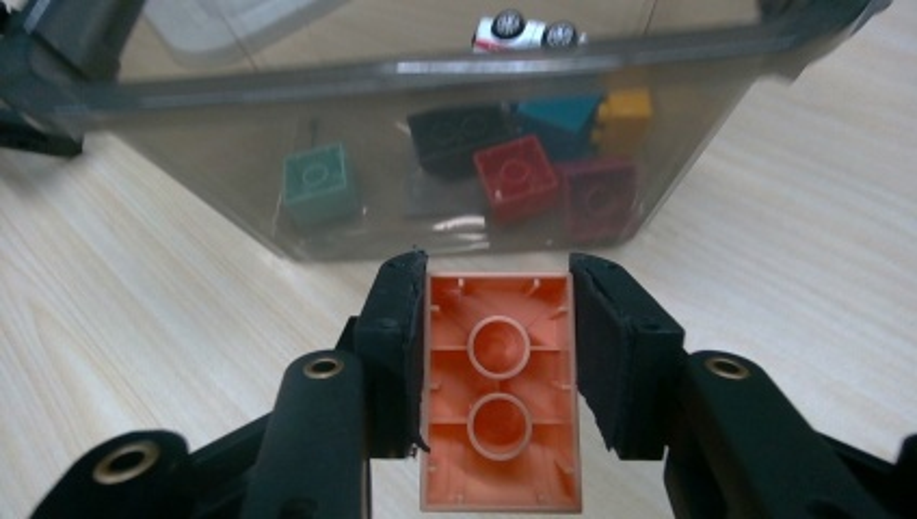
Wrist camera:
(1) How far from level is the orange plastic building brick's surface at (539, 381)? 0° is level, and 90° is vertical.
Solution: 11°
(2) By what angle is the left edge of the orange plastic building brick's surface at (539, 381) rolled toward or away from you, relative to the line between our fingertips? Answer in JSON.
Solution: {"direction": "away", "degrees": 2}
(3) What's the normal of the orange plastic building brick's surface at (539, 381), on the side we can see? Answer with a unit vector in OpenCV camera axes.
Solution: x=-0.02, y=-0.29, z=-0.96
